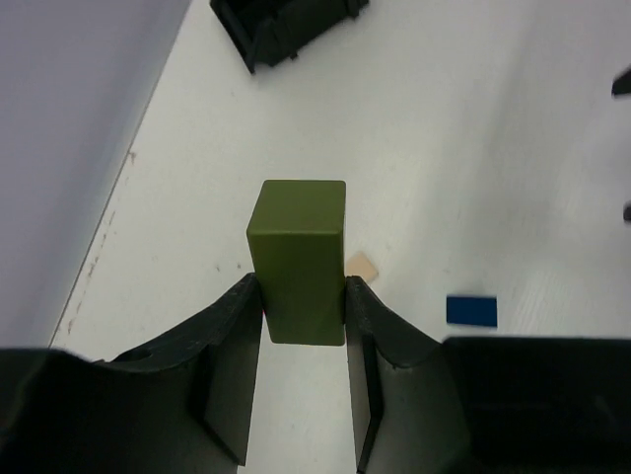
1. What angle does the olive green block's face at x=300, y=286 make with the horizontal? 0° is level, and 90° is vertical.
48°.
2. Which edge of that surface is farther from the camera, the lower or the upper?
Lower.
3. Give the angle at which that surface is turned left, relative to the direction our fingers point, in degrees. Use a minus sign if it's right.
5
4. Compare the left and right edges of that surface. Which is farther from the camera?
Left.
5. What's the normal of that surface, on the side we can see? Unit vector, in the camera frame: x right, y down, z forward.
x=-0.09, y=0.62, z=-0.78
